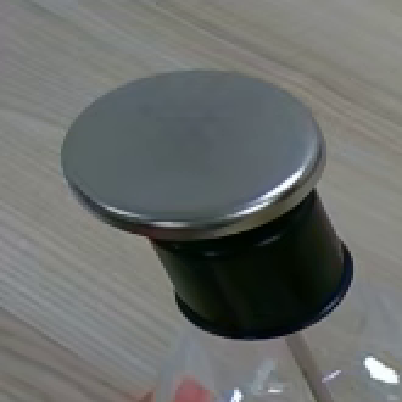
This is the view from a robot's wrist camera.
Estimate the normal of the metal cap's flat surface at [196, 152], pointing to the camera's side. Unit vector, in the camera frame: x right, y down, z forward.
[-0.32, -0.74, -0.60]
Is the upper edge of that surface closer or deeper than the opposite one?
Deeper.
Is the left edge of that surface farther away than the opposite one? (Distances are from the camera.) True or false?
True.
